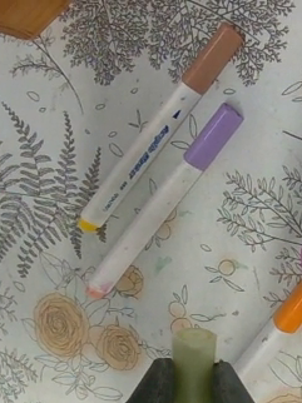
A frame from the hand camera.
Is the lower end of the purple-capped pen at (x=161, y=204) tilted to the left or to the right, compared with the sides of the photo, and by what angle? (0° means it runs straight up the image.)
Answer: 39° left
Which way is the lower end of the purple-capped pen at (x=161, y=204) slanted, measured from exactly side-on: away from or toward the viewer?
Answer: Away
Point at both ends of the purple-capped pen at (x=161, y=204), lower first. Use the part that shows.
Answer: (x=89, y=295) and (x=236, y=111)
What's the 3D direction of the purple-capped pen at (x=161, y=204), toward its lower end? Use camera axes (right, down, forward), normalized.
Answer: (-0.59, 0.74, 0.33)
